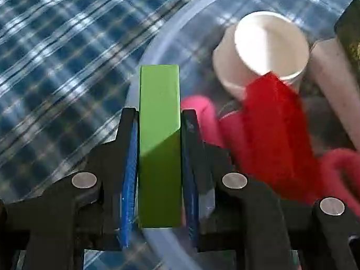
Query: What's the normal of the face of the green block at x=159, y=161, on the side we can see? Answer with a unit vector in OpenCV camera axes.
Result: x=0.05, y=-0.15, z=-0.99
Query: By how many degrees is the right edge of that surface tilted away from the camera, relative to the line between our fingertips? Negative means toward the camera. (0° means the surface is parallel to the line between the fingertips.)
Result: -2
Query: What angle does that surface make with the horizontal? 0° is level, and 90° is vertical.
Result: 11 degrees
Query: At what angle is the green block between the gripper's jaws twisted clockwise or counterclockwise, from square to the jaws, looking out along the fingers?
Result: 0 degrees
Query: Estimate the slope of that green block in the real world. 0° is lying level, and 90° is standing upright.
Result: 11 degrees
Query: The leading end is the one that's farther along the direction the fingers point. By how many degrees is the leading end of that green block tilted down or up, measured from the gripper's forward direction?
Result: up by 48 degrees
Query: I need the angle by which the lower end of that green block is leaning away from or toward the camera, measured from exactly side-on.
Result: toward by 7 degrees
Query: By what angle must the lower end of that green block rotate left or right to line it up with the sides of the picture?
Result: 0 degrees
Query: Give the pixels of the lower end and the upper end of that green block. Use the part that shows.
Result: x=160, y=227 and x=160, y=65
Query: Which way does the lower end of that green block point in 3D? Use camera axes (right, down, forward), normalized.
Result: x=0.02, y=0.99, z=-0.15
